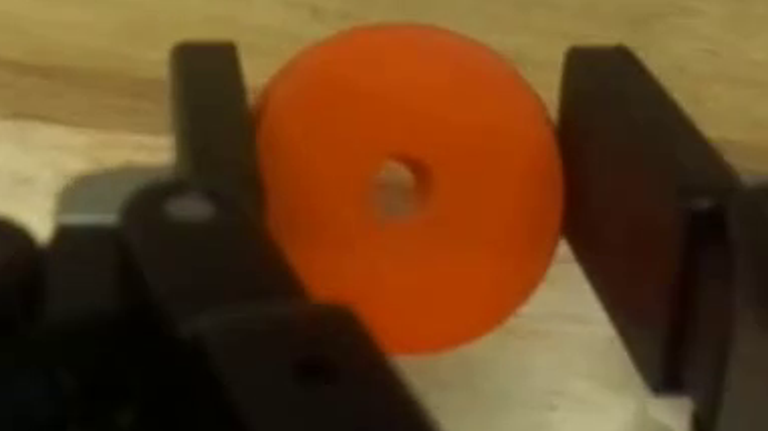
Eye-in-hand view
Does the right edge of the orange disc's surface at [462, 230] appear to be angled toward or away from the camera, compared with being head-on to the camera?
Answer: away
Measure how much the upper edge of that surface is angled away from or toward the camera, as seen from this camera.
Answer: 1° toward
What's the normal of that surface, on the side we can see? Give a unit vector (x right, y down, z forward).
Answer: x=0.17, y=0.01, z=-0.99
